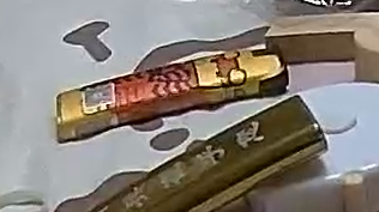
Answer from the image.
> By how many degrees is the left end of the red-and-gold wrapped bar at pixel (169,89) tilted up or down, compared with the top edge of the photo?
14° down.
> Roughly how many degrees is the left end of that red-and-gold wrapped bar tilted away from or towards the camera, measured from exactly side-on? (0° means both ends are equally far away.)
4° towards the camera.
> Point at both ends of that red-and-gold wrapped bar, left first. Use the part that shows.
(54,122) and (286,65)
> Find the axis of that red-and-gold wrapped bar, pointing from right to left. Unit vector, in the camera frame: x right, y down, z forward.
x=-0.98, y=0.18, z=-0.09
